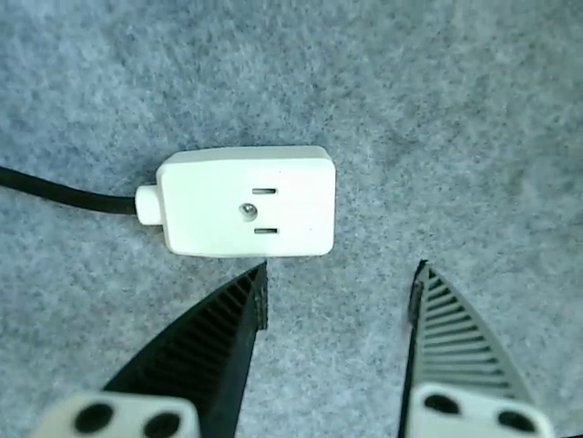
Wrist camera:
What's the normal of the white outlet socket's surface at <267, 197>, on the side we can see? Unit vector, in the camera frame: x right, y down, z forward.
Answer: (0.02, 0.35, -0.94)
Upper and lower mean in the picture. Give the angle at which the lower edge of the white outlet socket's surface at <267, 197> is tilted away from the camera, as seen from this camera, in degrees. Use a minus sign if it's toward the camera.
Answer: 17
